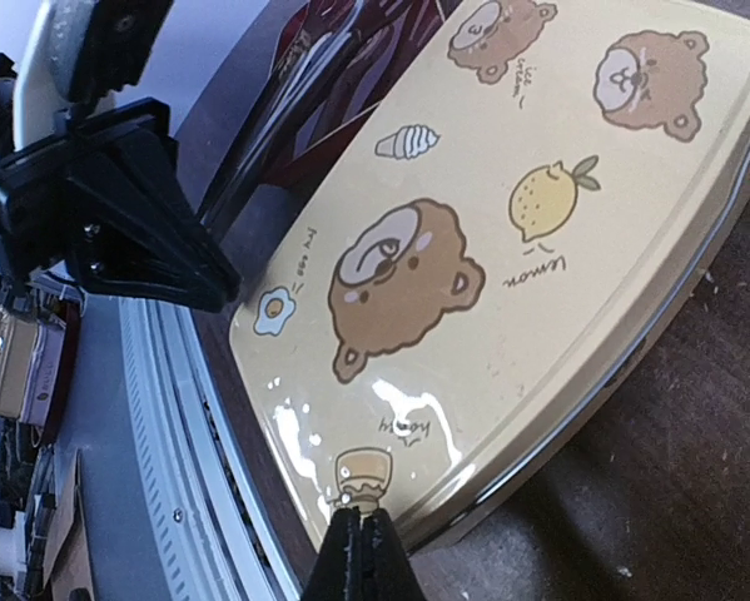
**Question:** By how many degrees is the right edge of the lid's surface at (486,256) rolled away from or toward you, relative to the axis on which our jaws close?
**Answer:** 40 degrees toward

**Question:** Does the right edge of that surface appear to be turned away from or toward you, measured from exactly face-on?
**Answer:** Toward

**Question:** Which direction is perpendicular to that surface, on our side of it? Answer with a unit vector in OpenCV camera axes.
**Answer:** x=-0.63, y=-0.29, z=-0.72

